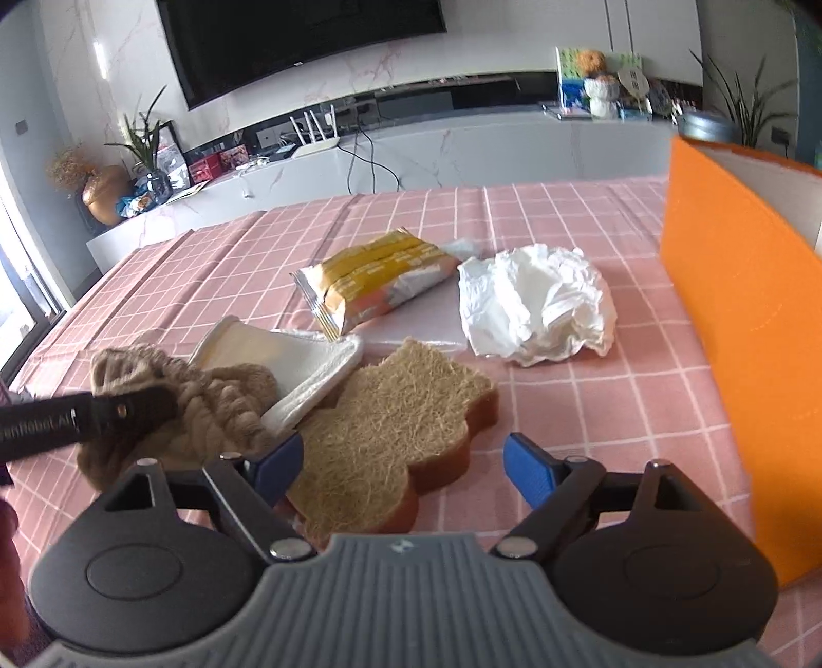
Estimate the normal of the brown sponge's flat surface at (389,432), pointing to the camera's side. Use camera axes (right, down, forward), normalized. [-0.21, -0.73, -0.65]
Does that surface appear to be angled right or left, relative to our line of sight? Left
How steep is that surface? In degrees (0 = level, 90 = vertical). 1 deg
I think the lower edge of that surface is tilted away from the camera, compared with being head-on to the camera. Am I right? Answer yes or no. No
